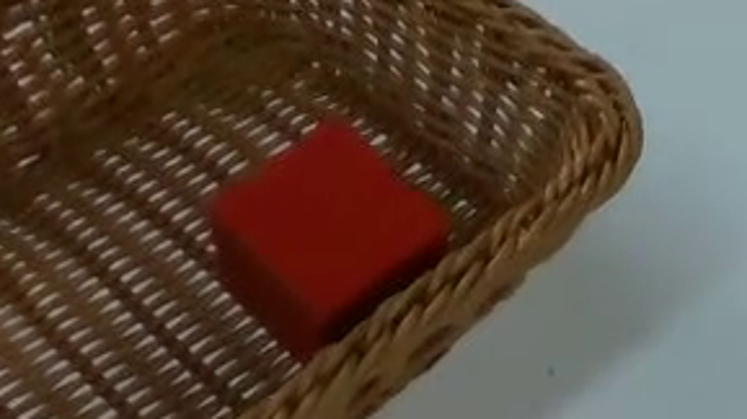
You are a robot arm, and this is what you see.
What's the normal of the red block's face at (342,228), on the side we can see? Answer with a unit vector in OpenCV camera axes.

[-0.16, -0.66, -0.74]

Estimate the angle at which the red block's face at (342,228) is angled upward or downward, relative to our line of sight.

upward by 41 degrees

